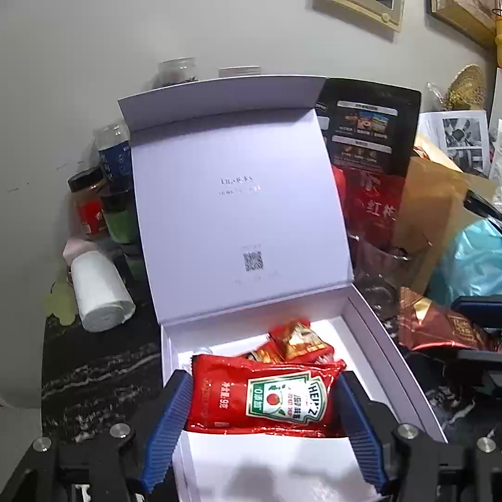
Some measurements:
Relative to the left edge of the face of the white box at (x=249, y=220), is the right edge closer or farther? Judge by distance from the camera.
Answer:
Farther.
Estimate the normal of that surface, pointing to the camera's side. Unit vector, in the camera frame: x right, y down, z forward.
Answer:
[0.16, -0.05, -0.99]
